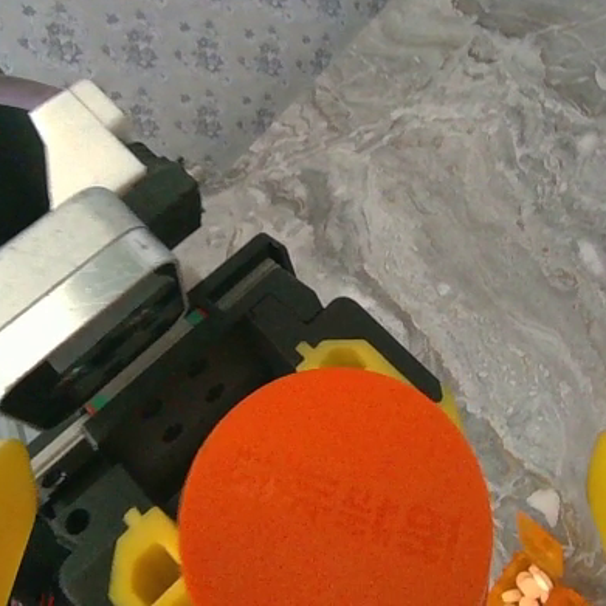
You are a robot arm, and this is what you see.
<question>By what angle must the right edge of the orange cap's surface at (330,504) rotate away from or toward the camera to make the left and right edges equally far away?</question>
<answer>Turn it away from the camera by 5°.</answer>
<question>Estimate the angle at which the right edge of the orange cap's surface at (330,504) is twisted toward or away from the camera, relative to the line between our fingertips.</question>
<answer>Toward the camera by 6°.</answer>
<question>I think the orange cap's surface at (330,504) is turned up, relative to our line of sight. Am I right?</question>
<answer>Yes.</answer>
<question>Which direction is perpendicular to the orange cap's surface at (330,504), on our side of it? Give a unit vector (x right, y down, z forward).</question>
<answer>(-0.12, -0.48, -0.87)</answer>
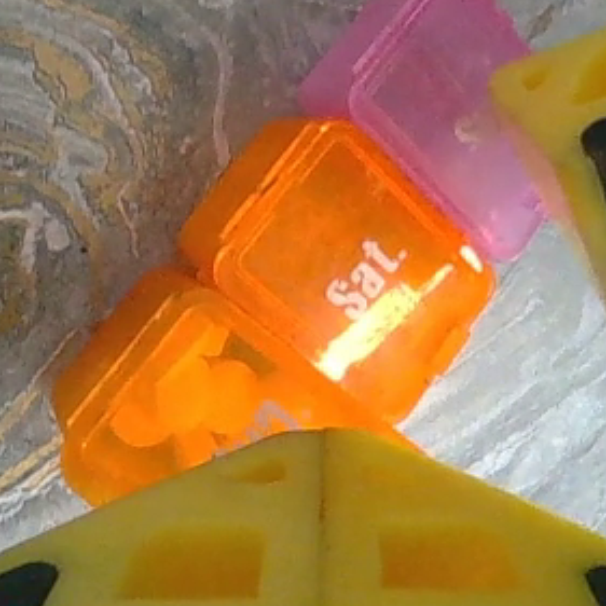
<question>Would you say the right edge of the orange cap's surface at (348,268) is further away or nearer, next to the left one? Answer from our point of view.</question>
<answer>Further away.</answer>
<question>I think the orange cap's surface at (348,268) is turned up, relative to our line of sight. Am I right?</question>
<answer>No.</answer>
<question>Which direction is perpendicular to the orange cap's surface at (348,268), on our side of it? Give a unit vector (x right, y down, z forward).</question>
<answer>(0.35, 0.17, -0.92)</answer>
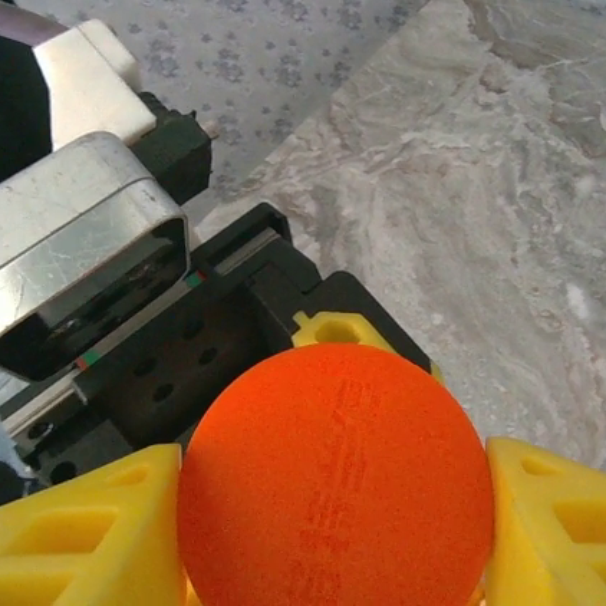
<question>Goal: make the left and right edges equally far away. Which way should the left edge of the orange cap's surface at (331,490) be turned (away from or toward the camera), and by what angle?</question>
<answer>Turn it toward the camera by 1°.</answer>
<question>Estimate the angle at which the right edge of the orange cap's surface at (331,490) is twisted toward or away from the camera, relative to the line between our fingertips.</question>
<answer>Toward the camera by 1°.</answer>
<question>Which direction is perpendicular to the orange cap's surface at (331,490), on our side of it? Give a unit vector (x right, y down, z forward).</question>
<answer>(-0.07, -0.38, -0.92)</answer>
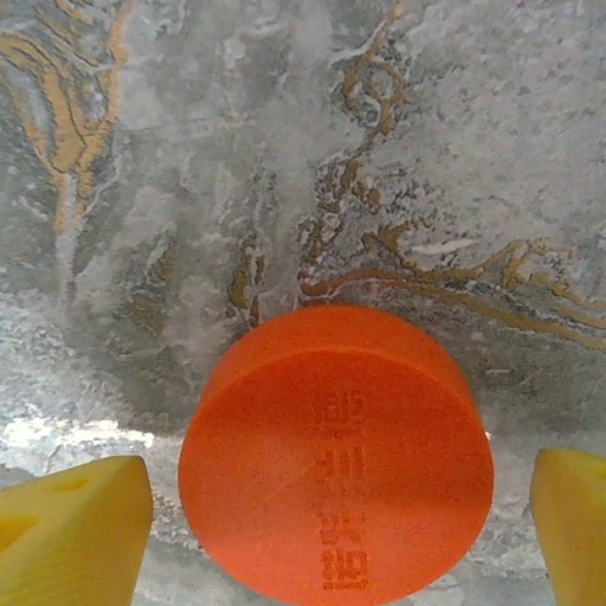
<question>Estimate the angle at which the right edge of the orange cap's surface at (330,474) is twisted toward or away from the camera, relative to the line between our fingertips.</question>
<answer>Toward the camera by 1°.</answer>
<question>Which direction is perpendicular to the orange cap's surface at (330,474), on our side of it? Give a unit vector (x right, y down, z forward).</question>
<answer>(-0.07, 0.33, -0.94)</answer>
